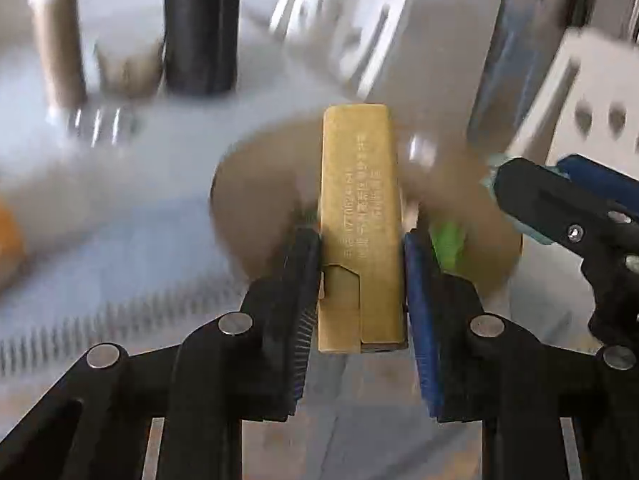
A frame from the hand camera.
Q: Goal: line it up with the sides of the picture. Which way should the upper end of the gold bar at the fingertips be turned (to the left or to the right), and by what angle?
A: turn it right by 2 degrees
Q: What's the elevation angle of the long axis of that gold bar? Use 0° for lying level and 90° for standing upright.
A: 21 degrees
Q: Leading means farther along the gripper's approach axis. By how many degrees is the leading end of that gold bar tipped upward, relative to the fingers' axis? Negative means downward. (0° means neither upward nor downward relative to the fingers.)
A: 37
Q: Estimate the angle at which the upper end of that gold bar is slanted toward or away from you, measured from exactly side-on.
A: away by 27 degrees
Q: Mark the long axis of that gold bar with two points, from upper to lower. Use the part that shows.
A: (357, 104) and (364, 352)
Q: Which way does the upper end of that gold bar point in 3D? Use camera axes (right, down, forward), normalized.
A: x=0.02, y=-0.92, z=0.39
